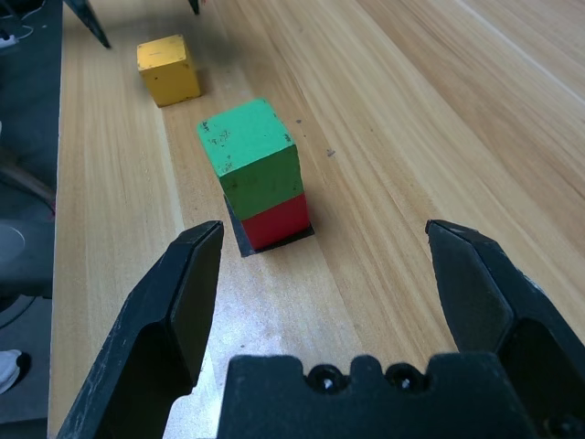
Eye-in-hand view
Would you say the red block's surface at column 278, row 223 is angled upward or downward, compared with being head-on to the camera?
downward

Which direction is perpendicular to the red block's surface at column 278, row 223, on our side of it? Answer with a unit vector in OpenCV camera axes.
[0.40, 0.75, -0.53]

